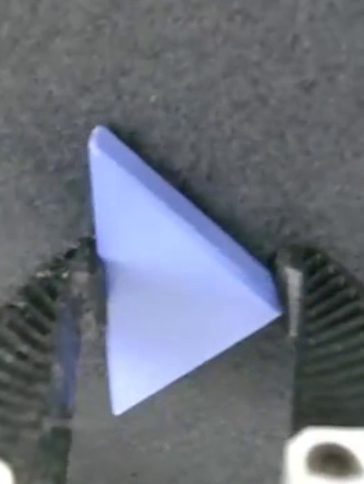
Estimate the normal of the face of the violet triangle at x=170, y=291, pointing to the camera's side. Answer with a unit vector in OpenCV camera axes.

x=-0.16, y=0.61, z=-0.77

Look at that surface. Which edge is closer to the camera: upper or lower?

The upper edge.

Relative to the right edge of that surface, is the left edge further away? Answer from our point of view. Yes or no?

Yes.

